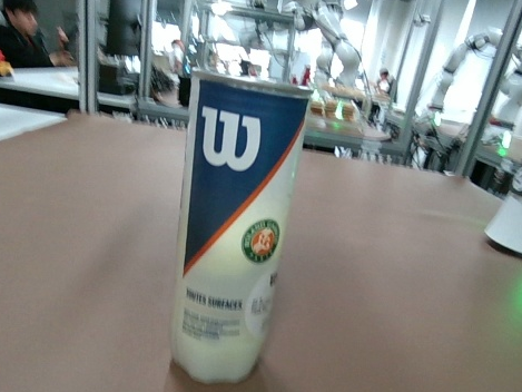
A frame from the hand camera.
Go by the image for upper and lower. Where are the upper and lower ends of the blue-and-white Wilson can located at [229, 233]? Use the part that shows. [249, 77] and [210, 382]
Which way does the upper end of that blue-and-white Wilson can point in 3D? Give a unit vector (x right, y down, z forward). (0.15, -0.95, -0.27)
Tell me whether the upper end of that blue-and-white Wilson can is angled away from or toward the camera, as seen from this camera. toward
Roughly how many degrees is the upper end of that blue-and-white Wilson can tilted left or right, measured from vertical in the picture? right by 7°
